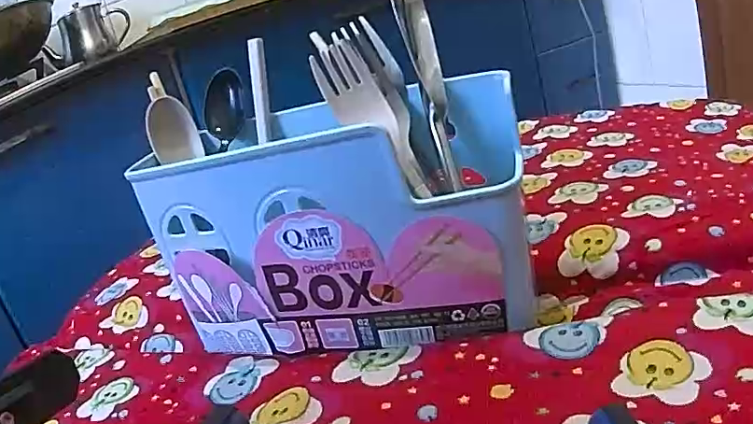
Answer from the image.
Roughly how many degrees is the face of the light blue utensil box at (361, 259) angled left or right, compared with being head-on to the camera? left by 13°
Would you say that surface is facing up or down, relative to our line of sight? down
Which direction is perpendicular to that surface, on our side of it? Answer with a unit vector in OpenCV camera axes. x=-0.18, y=0.42, z=-0.89
